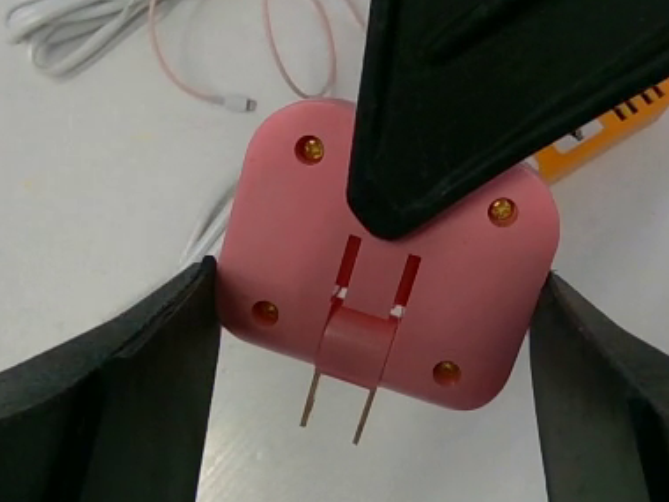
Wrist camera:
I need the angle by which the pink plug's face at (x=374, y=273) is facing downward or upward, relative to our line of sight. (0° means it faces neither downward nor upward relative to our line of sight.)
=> 16° down
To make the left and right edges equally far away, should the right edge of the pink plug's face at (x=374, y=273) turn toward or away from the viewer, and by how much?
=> turn it 8° away from the viewer
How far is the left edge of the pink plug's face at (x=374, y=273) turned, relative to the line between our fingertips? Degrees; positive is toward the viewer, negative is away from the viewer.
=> -4
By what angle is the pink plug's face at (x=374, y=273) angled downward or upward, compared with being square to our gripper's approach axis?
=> 40° up
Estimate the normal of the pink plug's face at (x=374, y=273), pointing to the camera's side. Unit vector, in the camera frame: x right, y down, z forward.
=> x=-0.19, y=0.24, z=-0.95
